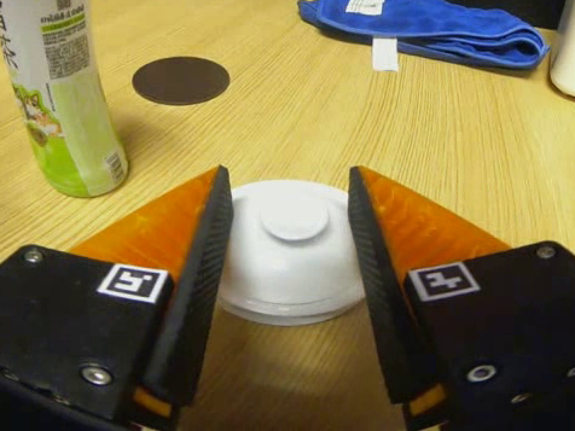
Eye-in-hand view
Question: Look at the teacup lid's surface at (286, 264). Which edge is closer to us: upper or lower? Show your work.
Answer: Normal (right, down, forward): (0.01, -0.38, -0.92)
Result: Lower

